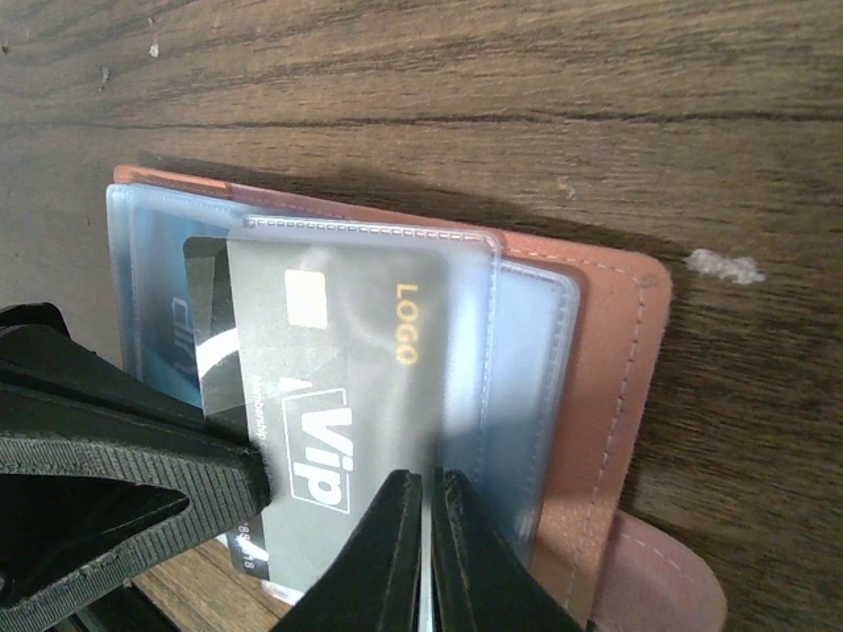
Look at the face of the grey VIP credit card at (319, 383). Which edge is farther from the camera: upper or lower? the lower edge
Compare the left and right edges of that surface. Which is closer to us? the right edge
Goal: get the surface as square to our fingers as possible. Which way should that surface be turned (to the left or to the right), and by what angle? turn it to the right by 22 degrees
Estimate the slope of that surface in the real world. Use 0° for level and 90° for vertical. 15 degrees
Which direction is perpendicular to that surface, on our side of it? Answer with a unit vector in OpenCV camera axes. [-0.38, 0.26, -0.89]
